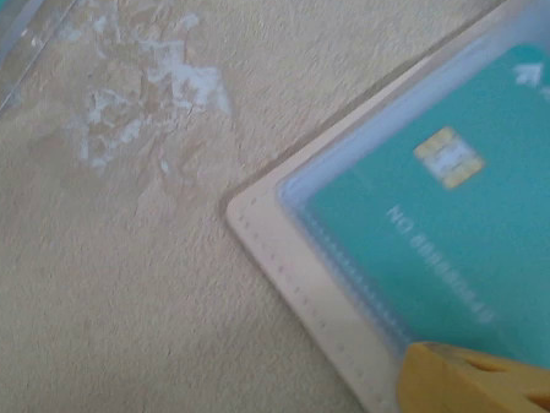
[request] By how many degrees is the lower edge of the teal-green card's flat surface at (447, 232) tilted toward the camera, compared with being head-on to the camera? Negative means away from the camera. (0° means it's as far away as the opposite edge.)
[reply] 4
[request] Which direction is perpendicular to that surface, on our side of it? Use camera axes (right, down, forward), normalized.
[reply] (-0.14, -0.12, -0.98)
